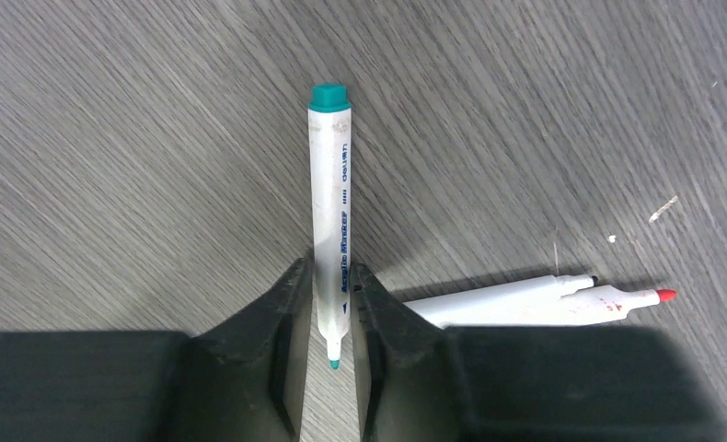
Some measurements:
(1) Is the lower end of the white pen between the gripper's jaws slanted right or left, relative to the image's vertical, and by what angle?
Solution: right by 1 degree
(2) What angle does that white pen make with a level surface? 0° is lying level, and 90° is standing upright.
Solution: 2 degrees
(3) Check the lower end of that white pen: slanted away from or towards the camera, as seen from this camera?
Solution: away from the camera
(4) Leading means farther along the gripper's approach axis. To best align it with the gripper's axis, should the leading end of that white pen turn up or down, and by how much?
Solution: turn it down by 67 degrees
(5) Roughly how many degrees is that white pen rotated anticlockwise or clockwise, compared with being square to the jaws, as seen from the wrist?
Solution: 0 degrees
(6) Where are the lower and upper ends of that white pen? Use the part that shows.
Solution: (x=332, y=368) and (x=328, y=84)
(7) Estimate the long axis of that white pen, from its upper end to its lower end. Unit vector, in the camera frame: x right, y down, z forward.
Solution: [-0.02, 0.90, 0.44]
